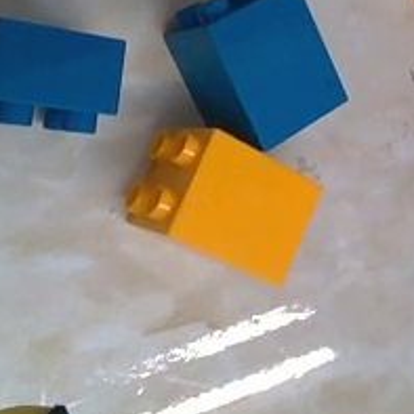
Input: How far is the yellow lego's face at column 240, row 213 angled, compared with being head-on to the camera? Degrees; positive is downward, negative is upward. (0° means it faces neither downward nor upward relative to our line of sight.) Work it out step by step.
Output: Normal (right, down, forward): (0.40, 0.11, -0.91)
Result: 8
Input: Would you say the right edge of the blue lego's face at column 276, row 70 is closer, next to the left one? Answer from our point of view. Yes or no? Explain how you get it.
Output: Normal (right, down, forward): (0.41, 0.10, -0.91)
Result: no
